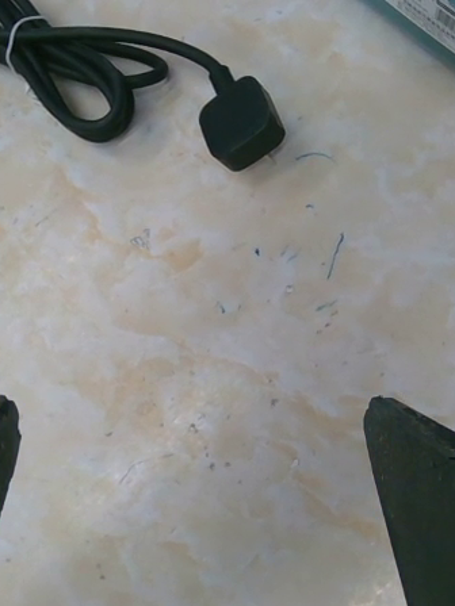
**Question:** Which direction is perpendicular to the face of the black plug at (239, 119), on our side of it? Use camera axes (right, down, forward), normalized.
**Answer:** (-0.51, -0.17, -0.84)

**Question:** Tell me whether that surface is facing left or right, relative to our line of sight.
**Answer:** Left

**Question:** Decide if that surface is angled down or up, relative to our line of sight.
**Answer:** Up

